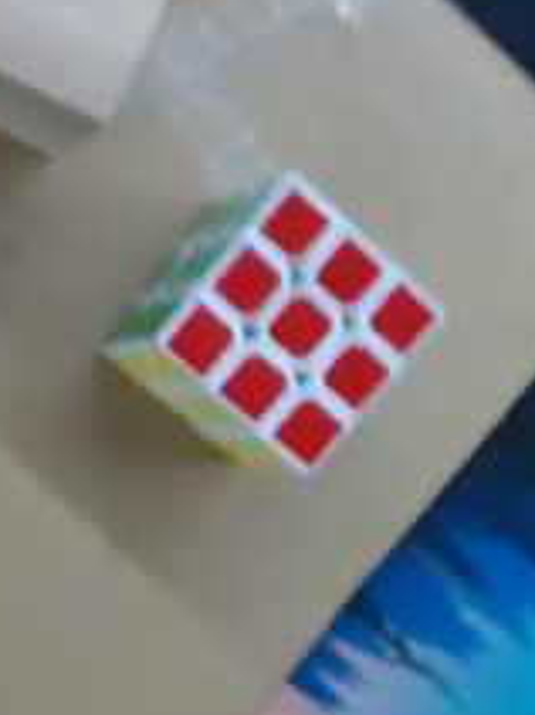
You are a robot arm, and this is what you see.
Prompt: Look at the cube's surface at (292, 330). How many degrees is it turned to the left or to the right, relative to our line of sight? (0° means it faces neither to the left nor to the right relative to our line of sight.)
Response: 21 degrees to the right

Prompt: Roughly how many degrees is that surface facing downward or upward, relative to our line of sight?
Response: 2 degrees upward

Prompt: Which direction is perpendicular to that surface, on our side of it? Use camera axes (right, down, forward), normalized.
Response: (0.34, -0.02, -0.94)

